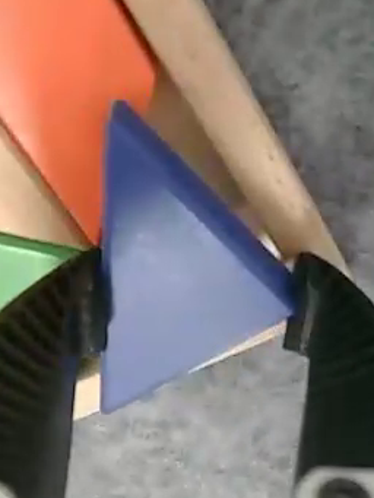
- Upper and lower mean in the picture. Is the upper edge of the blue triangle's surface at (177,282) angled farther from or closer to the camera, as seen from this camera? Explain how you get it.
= Normal (right, down, forward): [-0.07, 0.57, -0.82]
Result: closer
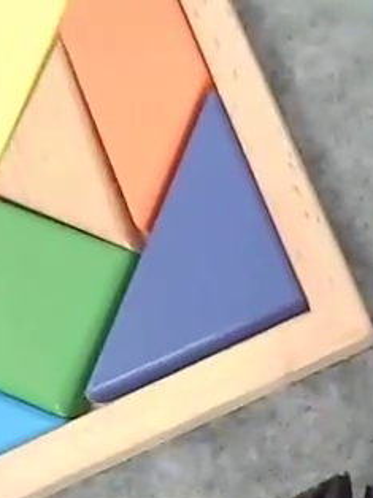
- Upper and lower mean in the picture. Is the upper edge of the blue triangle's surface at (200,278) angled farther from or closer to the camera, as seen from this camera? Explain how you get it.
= Normal (right, down, forward): [-0.39, -0.27, -0.88]
Result: farther
